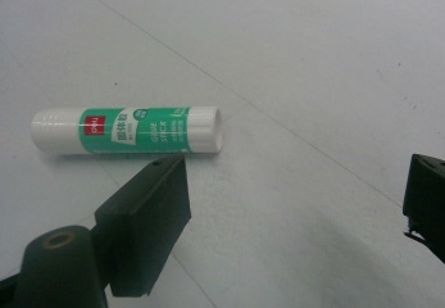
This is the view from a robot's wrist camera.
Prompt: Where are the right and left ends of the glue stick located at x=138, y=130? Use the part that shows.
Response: x=221, y=130 and x=31, y=131

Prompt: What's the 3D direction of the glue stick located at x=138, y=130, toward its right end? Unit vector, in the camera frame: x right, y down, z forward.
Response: (0.99, 0.00, -0.17)

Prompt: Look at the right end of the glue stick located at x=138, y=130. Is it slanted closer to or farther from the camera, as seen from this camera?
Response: closer

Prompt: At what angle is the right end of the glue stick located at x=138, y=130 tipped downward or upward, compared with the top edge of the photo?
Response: 0°

